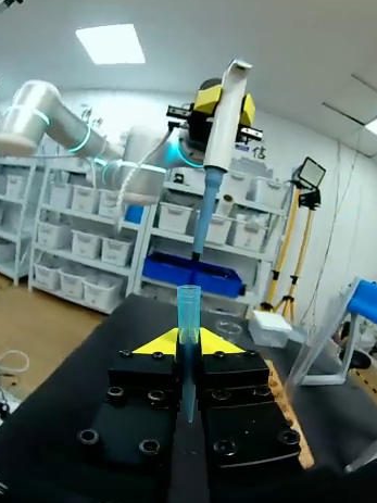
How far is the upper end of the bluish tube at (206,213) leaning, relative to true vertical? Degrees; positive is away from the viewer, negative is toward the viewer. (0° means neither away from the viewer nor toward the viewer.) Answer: -3
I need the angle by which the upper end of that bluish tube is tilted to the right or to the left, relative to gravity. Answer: 0 deg
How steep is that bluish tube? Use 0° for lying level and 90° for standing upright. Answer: 87 deg
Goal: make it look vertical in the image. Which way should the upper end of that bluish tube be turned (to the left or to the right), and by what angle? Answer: turn it 13 deg left
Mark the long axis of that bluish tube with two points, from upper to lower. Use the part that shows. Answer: (217,167) and (195,259)
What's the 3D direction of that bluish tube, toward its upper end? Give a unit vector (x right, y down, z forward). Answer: x=0.23, y=-0.96, z=-0.16
